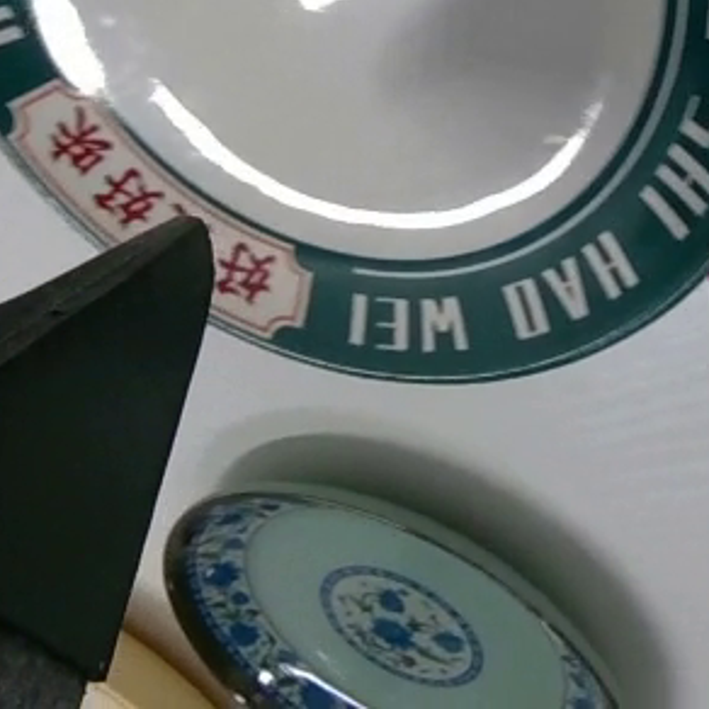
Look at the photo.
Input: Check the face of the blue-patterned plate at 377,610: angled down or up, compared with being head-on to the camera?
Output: Down.
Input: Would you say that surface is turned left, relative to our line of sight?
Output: Yes.
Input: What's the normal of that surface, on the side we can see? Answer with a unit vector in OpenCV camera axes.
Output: x=-0.44, y=0.65, z=-0.62
